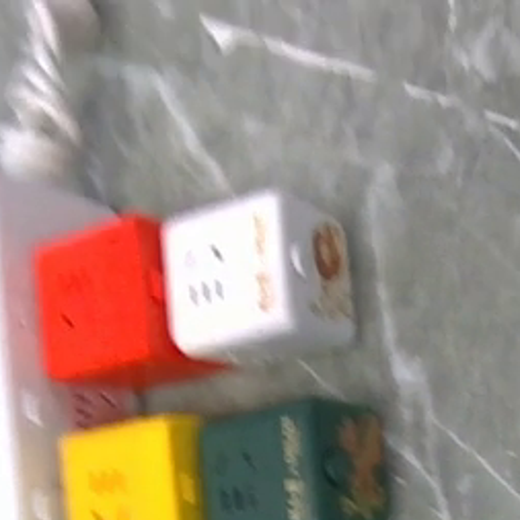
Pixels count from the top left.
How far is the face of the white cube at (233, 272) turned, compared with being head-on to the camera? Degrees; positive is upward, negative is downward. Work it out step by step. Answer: Normal (right, down, forward): (-0.55, -0.22, -0.81)
Result: 15
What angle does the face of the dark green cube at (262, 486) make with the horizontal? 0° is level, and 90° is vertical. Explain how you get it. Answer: Normal (right, down, forward): (-0.59, -0.22, -0.78)
Up: (-0.51, -0.23, -0.83)
Result: 5°
